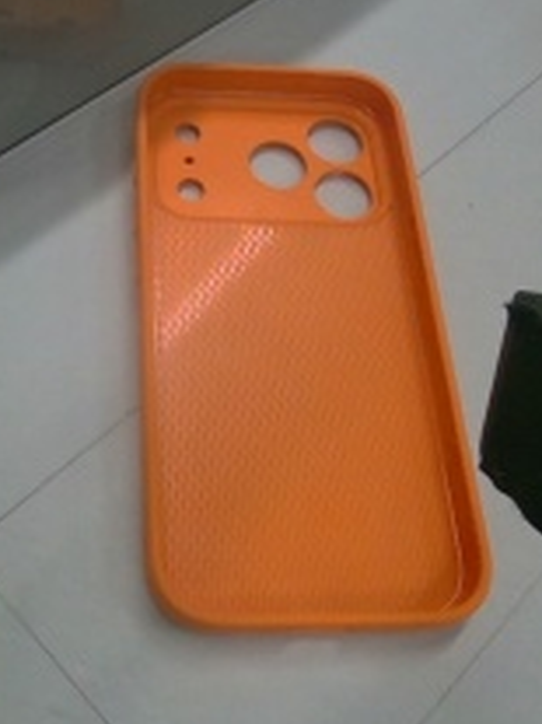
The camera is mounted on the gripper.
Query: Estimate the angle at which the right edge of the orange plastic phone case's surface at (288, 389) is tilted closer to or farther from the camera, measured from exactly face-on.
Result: Farther by 17°.
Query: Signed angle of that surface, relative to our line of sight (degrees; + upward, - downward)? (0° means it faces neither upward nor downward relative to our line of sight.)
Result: 26
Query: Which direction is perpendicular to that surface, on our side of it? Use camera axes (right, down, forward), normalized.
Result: x=0.25, y=-0.45, z=-0.86
